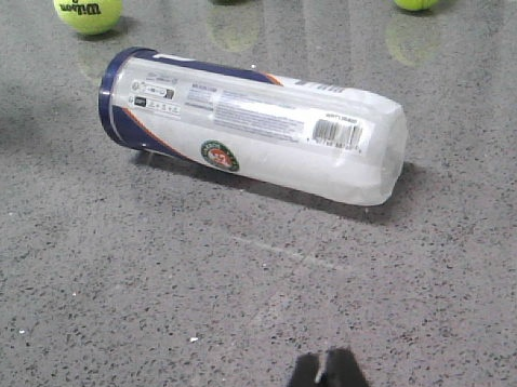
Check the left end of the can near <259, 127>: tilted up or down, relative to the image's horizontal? up
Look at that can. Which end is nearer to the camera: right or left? the right end
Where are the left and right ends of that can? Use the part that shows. <100, 87> and <403, 162>
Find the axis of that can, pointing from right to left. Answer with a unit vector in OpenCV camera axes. (-0.87, -0.25, 0.42)
